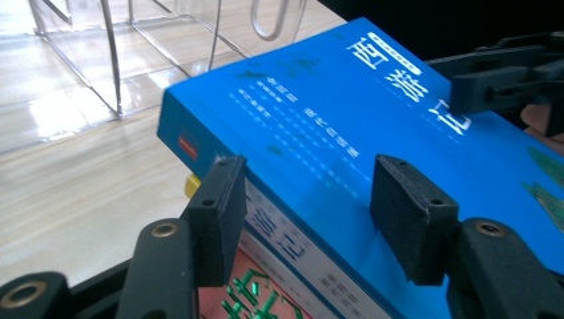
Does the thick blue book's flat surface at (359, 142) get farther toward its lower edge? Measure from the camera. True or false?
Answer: false
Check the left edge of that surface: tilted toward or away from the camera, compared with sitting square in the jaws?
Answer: toward
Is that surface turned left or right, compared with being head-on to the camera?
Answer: right
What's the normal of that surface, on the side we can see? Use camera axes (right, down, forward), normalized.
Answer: [0.29, -0.59, -0.75]
